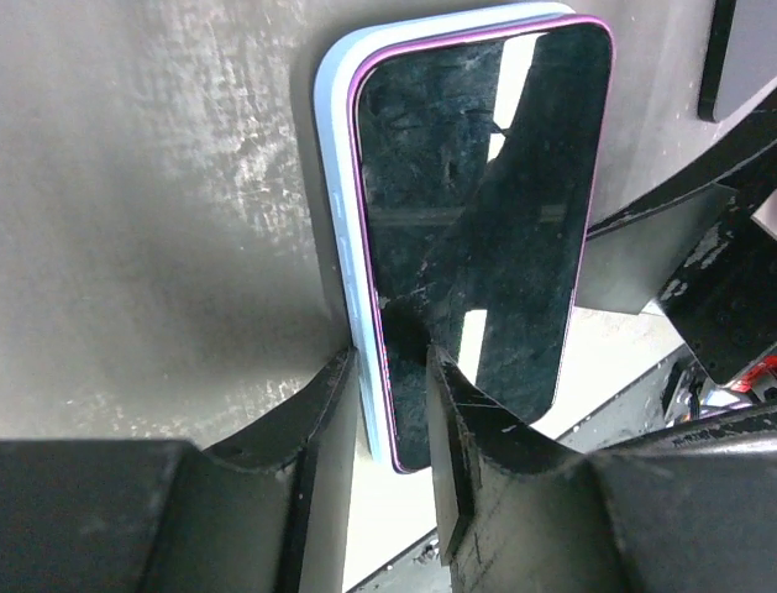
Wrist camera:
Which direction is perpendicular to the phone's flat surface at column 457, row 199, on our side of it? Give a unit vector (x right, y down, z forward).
[0.45, 0.49, -0.75]
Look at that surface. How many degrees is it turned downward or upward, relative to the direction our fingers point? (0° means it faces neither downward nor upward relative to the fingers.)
16 degrees up.
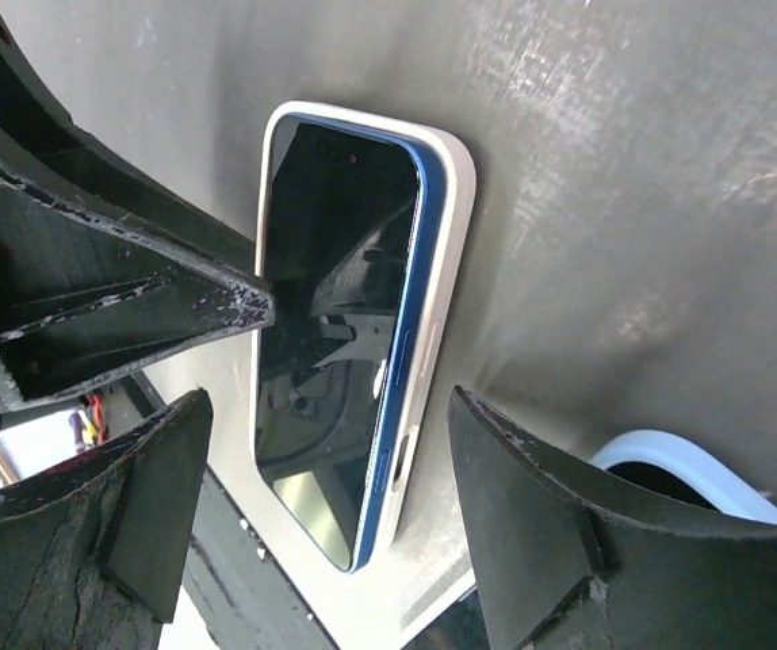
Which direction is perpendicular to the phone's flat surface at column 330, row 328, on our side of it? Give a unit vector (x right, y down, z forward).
[-0.71, 0.21, -0.68]
